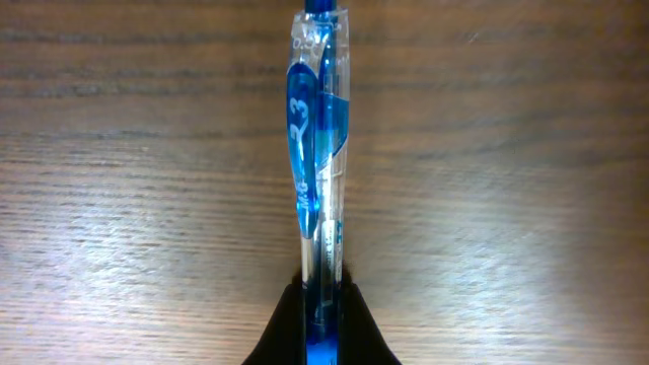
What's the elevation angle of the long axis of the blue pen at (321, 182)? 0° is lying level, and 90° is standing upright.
5°
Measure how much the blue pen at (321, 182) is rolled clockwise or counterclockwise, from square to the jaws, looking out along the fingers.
counterclockwise by 1°
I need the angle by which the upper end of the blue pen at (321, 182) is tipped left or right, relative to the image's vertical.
0°
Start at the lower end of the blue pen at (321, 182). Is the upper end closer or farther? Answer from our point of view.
closer
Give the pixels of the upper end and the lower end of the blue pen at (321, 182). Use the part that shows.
(319, 0) and (322, 364)
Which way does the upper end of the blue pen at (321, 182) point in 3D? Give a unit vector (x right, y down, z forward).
[0.00, -0.95, -0.31]
